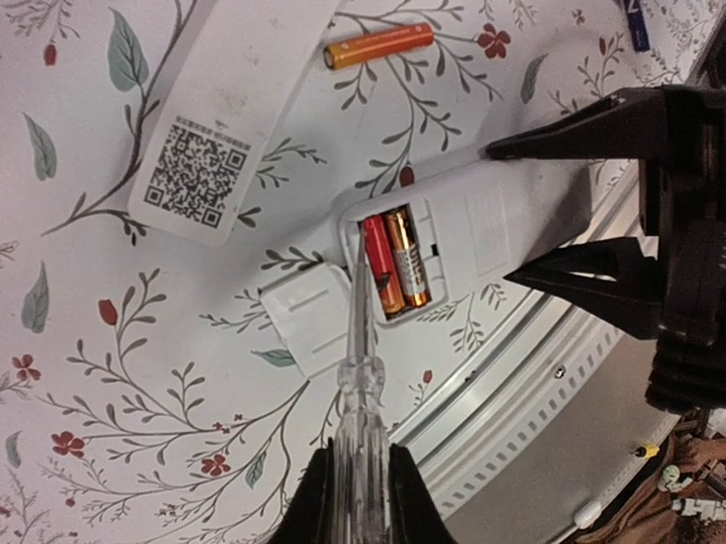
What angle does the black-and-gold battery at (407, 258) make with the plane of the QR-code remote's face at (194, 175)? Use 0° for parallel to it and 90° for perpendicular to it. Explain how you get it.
Ends: upper (396, 208); lower (418, 307)
Axis, lower to upper (right, down, forward): (-0.24, -0.89, -0.38)
Other normal: (0.35, 0.34, -0.87)
Result: 4 degrees.
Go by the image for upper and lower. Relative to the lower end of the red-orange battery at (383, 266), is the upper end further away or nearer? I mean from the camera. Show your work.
Ends: upper (370, 217); lower (396, 314)
Axis, lower to upper (right, down, forward): (-0.25, -0.88, -0.41)
Result: Nearer.
